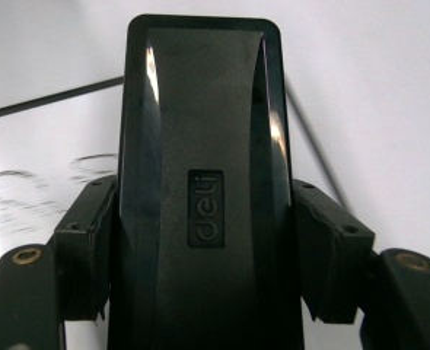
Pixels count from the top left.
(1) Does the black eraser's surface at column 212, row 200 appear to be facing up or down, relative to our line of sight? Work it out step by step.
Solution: Normal (right, down, forward): x=0.15, y=-0.22, z=-0.96
Result: Up
